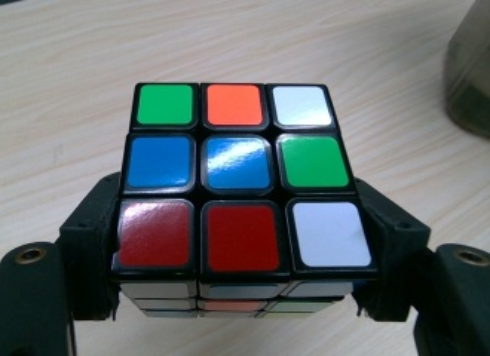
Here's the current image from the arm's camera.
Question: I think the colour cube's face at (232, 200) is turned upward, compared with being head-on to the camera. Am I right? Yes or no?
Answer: Yes.

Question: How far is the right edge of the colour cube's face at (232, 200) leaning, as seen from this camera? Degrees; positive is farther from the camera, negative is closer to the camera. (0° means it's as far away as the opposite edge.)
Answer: 6

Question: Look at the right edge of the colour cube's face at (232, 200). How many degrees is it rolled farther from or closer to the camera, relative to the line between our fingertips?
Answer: 0 deg.

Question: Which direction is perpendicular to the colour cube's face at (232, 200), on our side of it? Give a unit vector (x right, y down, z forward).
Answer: x=0.12, y=-0.54, z=-0.83

